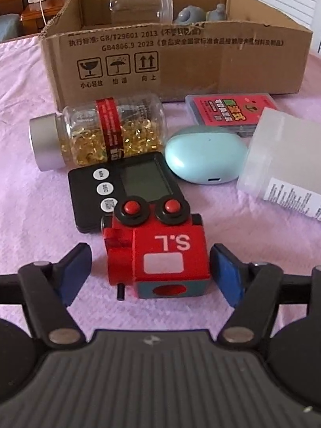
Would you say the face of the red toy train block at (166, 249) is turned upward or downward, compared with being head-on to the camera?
Up
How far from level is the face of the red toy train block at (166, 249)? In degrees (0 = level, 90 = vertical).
1°
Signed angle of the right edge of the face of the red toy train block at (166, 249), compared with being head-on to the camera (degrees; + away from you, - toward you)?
3
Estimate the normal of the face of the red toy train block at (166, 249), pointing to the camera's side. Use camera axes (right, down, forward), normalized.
[0.03, -0.57, -0.82]
